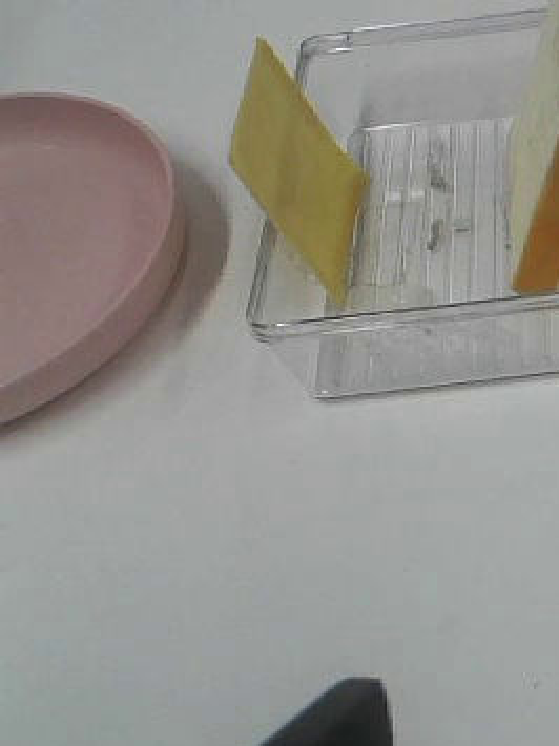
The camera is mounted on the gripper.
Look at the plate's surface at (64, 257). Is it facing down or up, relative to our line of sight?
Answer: Up.
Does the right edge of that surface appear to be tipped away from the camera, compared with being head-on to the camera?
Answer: Nope.
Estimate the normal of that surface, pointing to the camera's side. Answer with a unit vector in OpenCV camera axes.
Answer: (-0.36, -0.61, -0.70)
